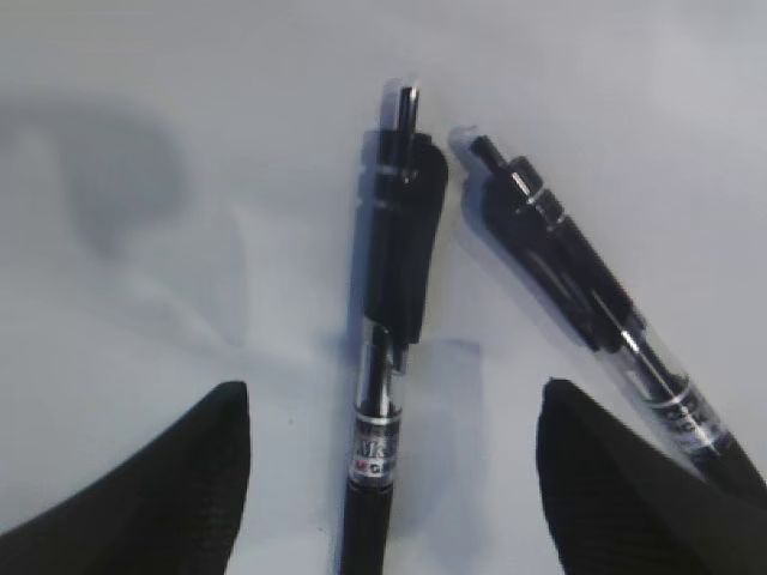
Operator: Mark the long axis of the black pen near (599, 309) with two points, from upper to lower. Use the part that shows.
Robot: (468, 144) and (759, 510)
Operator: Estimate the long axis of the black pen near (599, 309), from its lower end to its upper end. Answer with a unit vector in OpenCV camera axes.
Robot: [-0.64, -0.74, -0.19]
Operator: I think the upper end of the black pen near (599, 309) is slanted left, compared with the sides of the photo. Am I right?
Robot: Yes
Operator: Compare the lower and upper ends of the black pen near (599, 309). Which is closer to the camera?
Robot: The upper end
